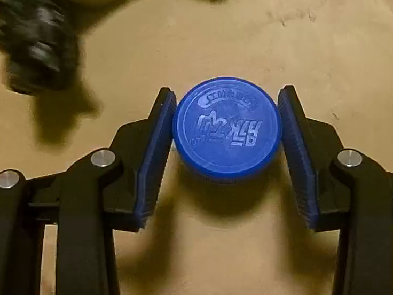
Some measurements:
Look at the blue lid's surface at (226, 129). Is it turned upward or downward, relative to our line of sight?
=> Upward
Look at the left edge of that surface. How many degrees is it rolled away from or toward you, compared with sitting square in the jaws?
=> 1 degree away from me
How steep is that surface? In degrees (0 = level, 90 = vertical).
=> 4 degrees
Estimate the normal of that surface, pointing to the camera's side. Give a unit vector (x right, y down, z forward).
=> (-0.09, -0.26, -0.96)
